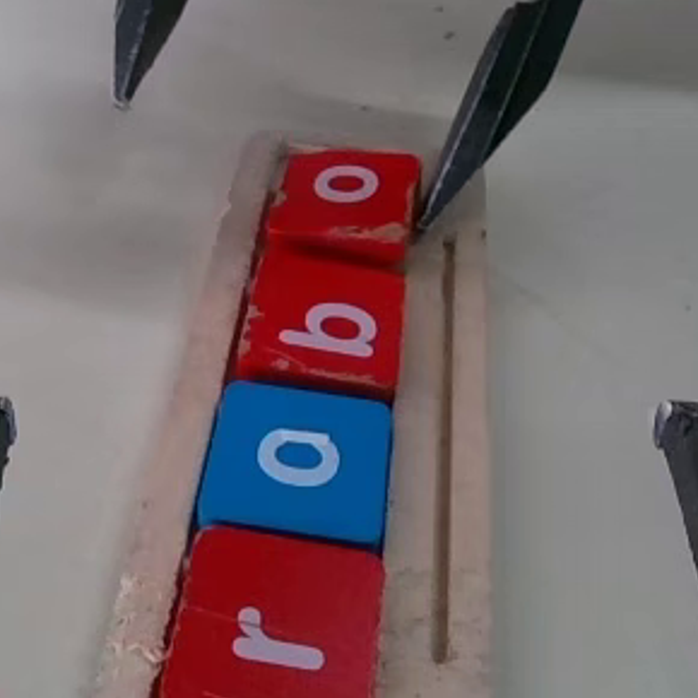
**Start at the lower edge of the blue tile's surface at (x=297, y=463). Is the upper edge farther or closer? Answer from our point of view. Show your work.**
Normal (right, down, forward): x=0.11, y=-0.68, z=-0.72
Result: Farther

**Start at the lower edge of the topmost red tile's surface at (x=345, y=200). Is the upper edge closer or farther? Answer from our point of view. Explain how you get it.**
Normal (right, down, forward): x=0.03, y=-0.61, z=-0.80
Result: Farther

